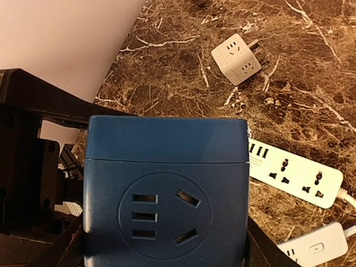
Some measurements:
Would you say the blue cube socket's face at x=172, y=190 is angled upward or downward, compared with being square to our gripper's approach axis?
upward
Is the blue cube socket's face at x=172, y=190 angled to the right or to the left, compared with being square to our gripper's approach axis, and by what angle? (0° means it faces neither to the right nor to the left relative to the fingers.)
to the left by 2°
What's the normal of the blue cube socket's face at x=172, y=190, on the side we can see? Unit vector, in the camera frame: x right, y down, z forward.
x=0.03, y=-0.11, z=-0.99
